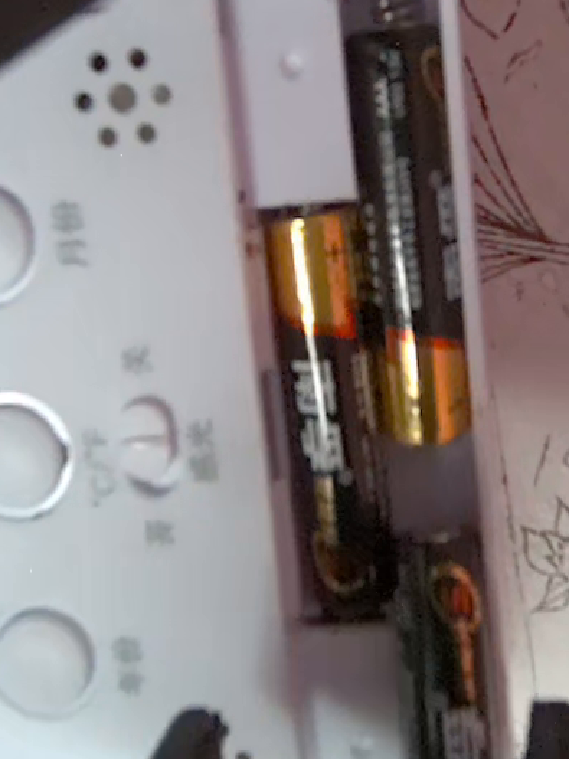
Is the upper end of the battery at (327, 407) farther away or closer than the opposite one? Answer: Closer.
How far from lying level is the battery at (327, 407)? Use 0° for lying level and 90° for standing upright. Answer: 2 degrees.
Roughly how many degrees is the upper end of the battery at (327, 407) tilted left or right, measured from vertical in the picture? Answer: Left by 8 degrees.
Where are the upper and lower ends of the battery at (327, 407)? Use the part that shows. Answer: (300, 208) and (355, 620)
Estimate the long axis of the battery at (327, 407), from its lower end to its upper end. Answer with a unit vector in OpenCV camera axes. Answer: x=-0.15, y=-0.95, z=-0.26
